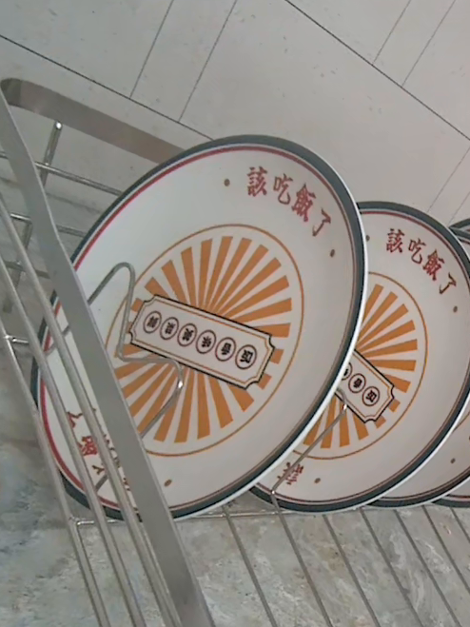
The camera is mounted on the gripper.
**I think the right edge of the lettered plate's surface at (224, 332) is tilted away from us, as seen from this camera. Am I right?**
nope

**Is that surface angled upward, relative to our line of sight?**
yep

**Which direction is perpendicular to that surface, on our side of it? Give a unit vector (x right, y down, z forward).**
(-0.61, -0.43, -0.67)

